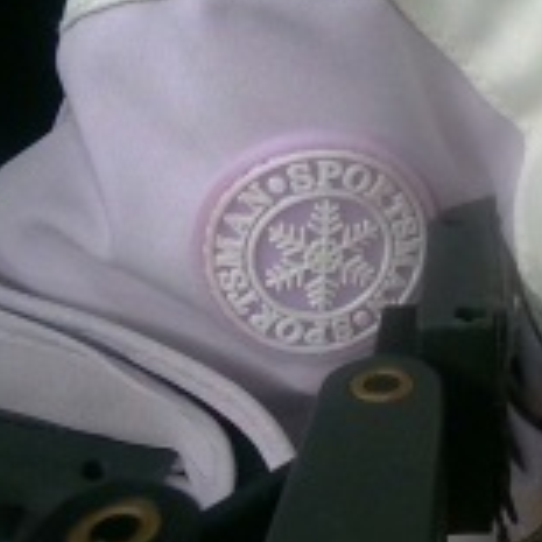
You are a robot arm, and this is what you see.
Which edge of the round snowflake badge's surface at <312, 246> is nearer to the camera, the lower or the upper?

upper

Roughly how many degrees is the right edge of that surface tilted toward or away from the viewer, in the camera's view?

0 deg

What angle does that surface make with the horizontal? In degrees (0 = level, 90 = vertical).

59 deg

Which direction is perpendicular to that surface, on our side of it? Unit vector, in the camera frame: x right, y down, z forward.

[-0.04, 0.42, -0.91]

